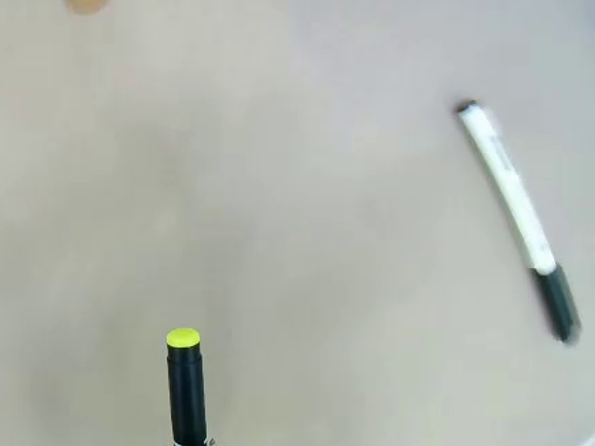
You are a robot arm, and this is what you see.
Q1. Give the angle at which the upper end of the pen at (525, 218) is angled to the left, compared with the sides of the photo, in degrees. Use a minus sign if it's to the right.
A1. 24

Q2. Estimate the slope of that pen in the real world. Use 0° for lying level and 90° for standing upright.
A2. 1 deg.

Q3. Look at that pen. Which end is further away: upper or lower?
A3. Lower.

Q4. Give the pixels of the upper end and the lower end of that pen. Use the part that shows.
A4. (464, 103) and (570, 341)

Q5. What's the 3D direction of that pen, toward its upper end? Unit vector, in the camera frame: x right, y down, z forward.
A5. (-0.58, -0.76, -0.27)

